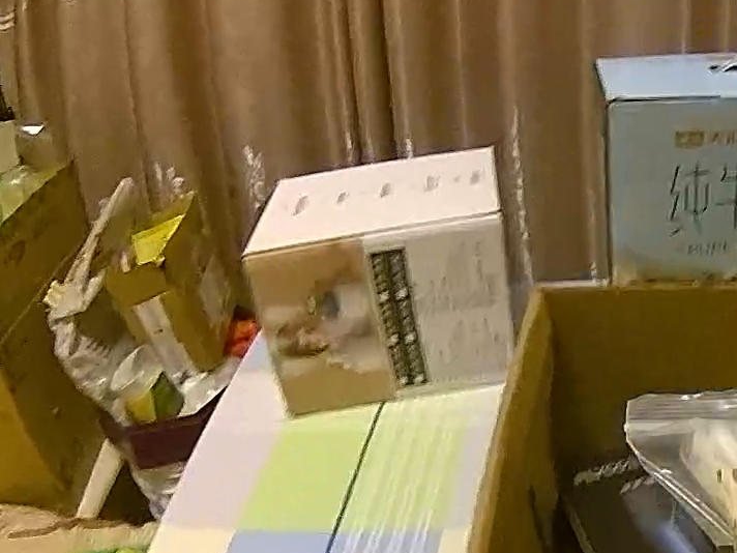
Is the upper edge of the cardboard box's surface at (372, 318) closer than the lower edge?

Yes.

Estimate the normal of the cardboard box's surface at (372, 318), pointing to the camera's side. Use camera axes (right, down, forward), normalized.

[-0.08, 0.45, -0.89]

